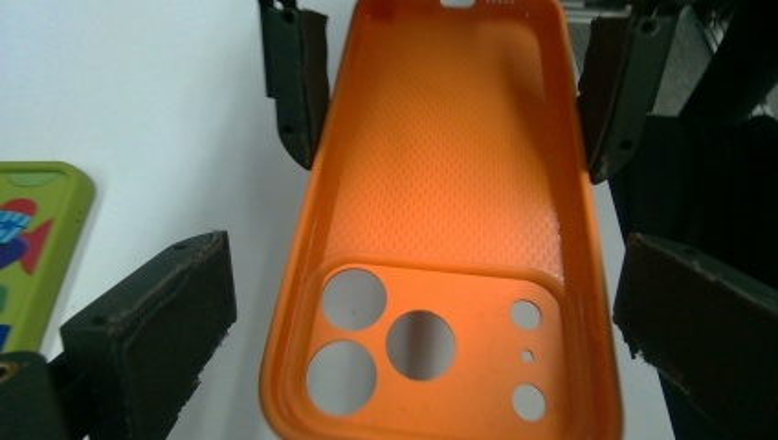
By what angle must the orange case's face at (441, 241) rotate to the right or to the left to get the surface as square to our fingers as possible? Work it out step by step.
Normal (right, down, forward): [-0.04, -0.45, -0.89]
Fingers: [0.00, -0.30, 0.95]
Result: turn it right by 3°
